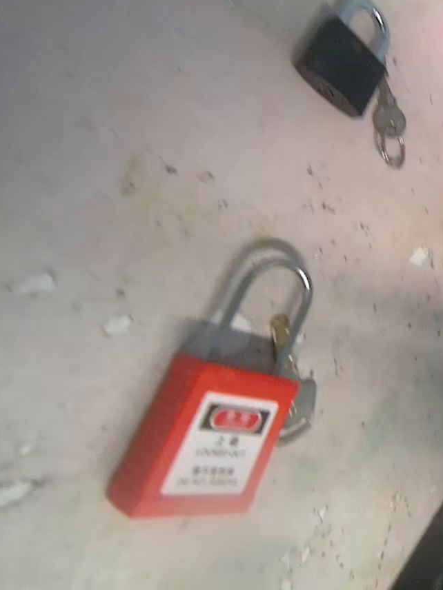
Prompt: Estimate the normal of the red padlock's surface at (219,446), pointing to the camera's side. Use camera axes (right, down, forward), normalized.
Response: x=0.44, y=0.14, z=-0.89

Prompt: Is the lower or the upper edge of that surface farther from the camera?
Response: the lower edge

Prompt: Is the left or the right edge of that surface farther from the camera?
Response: the right edge

